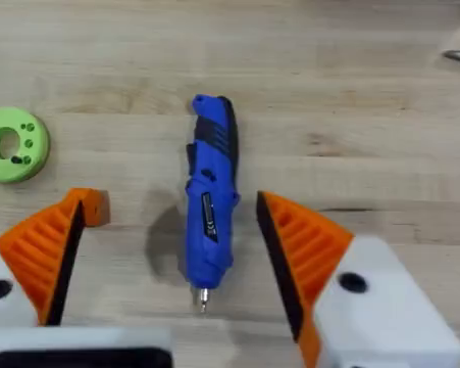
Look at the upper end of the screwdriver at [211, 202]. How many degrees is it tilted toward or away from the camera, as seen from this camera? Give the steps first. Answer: Ends: upper [218, 95]; lower [204, 312]
Axis, lower to upper (right, down, forward): (0.06, -0.98, 0.17)
Result: away from the camera by 7 deg
